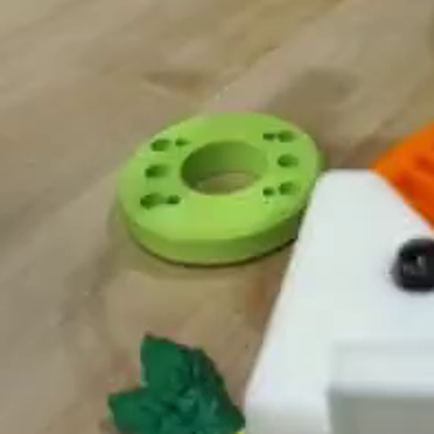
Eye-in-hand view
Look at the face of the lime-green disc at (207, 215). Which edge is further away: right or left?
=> the left edge
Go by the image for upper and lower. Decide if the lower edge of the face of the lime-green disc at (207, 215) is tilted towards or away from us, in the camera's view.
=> towards us
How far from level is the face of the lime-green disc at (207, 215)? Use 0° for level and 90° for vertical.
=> 0 degrees
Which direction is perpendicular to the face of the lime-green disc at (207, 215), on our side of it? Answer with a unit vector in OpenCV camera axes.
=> (-0.12, -0.71, -0.70)
